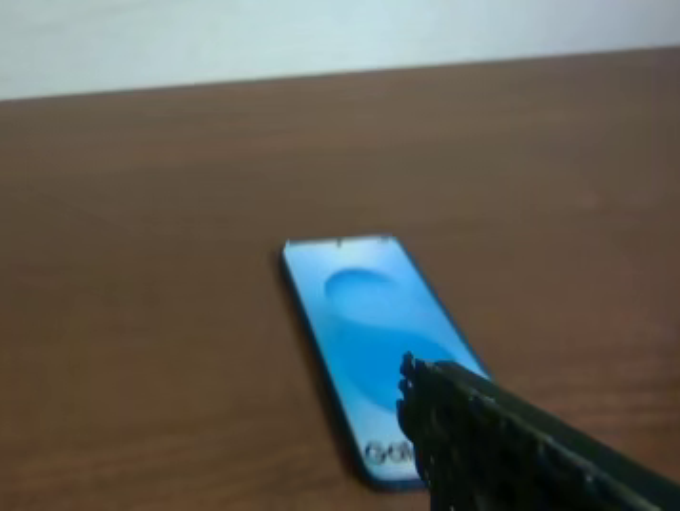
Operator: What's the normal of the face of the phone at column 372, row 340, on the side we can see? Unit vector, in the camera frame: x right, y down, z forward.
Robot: (0.11, -0.77, -0.63)
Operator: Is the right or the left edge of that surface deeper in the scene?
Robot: Right.
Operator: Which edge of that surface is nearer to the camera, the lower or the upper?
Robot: Lower.
